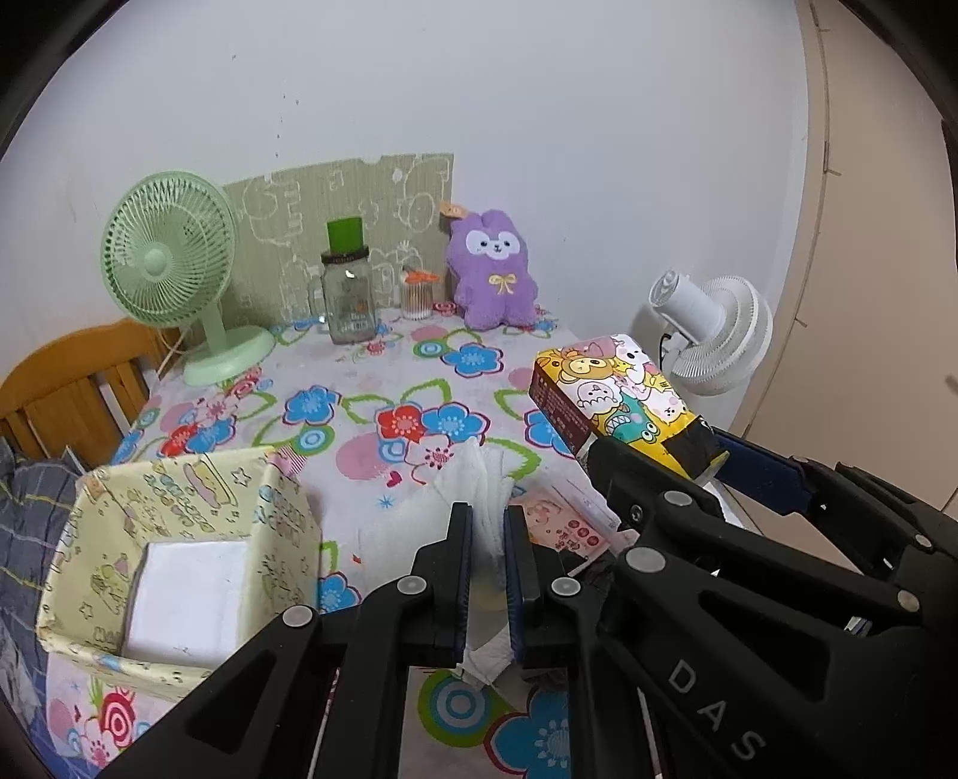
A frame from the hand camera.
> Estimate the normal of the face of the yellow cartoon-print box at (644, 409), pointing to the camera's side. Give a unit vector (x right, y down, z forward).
[0.13, -0.72, -0.68]
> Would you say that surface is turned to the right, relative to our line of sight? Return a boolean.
true
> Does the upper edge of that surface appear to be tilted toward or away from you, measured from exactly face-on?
away
